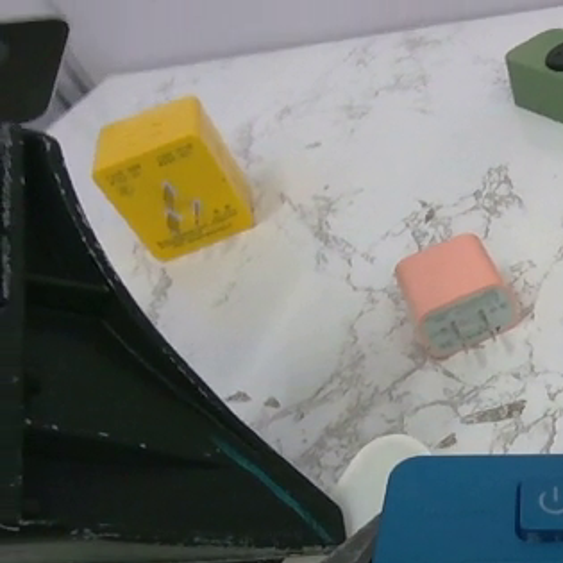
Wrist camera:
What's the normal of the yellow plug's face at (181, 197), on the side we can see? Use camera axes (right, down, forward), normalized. (0.11, 0.51, -0.85)
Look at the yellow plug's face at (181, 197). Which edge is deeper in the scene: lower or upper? Lower.
